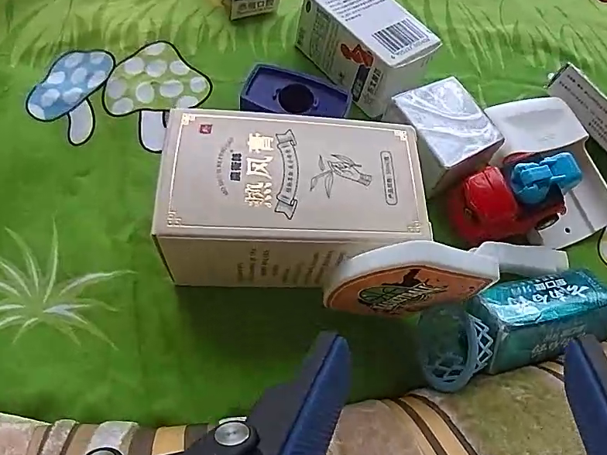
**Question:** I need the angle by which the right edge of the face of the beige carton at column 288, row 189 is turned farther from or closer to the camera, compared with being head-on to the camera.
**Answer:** 7 degrees farther

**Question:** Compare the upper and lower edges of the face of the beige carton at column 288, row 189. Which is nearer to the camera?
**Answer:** lower

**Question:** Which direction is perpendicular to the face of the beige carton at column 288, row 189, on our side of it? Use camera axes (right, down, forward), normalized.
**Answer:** (0.14, -0.42, -0.90)

